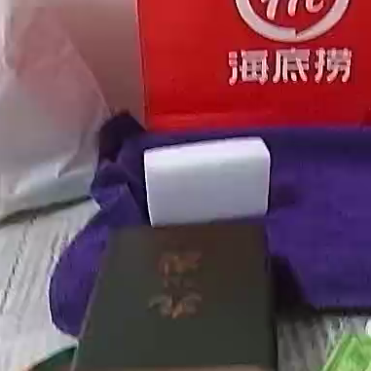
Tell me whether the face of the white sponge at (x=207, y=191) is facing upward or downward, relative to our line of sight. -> Down.
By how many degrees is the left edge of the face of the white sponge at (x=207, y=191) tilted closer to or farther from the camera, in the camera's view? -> 11 degrees closer.
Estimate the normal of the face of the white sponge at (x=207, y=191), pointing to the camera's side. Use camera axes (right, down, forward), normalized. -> [0.14, 0.41, -0.90]
